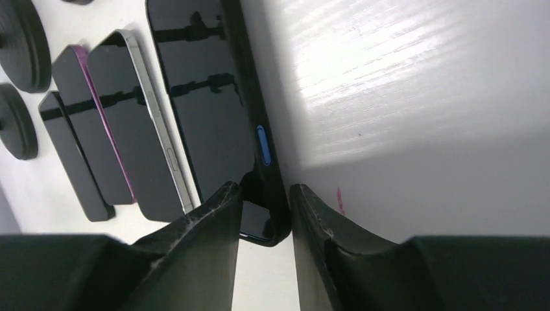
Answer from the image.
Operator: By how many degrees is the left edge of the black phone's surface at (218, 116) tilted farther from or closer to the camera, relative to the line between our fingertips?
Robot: 38° farther
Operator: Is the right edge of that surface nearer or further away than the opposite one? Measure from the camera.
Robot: nearer
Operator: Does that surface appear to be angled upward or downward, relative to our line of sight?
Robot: down
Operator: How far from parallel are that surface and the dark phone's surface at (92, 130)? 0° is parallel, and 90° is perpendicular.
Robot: 4°
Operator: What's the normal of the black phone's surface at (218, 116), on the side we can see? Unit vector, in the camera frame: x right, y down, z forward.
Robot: [-0.60, 0.28, -0.75]
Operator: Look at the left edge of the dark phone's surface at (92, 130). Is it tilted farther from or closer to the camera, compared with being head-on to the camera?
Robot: farther
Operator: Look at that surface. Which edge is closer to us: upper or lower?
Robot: upper
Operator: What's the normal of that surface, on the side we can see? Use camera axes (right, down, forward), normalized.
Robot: [-0.55, 0.31, -0.77]
